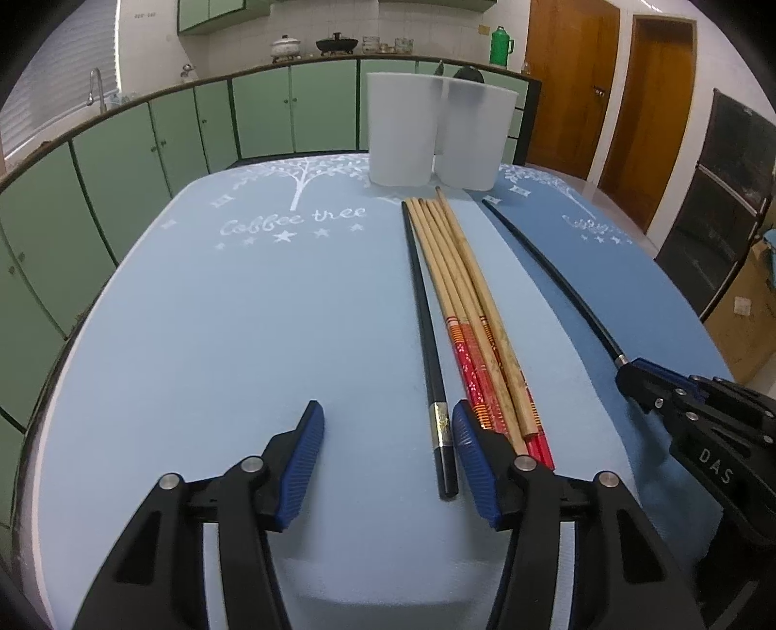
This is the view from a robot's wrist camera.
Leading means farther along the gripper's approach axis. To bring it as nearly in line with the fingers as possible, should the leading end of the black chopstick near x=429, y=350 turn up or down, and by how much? turn it down by 34 degrees
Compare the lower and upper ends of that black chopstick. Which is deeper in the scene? upper
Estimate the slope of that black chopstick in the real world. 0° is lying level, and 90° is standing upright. 1 degree
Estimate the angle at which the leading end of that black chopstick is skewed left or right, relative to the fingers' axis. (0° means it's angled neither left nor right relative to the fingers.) left by 2 degrees
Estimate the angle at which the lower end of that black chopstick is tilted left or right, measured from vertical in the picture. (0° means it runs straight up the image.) right by 9 degrees
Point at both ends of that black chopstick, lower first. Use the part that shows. x=448, y=498 and x=403, y=201
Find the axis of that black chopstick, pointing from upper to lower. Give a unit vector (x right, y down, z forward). (0.04, 0.73, -0.68)
